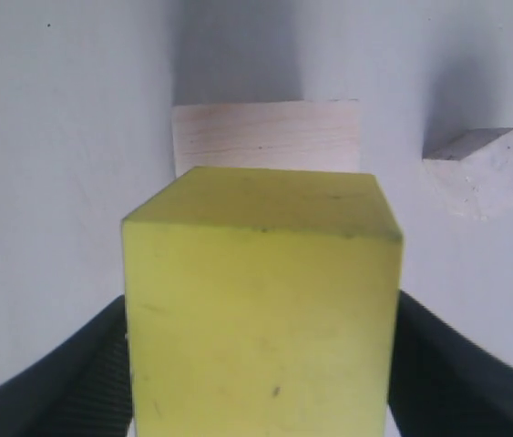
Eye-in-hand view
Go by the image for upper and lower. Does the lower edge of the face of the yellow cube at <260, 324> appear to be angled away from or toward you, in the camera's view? away from me
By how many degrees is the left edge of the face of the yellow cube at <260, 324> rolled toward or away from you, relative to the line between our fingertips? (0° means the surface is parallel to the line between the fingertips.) 7° away from me
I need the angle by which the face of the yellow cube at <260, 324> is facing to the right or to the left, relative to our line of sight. 7° to the left
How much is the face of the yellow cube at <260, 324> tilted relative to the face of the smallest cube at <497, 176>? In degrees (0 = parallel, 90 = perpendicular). 19°
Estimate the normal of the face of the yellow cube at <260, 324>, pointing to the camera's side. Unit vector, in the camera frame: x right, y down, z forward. x=-0.11, y=0.32, z=-0.94
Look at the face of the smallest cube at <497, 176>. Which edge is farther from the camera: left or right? the right edge
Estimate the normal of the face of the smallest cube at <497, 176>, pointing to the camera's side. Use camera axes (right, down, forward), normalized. x=0.17, y=0.16, z=-0.97
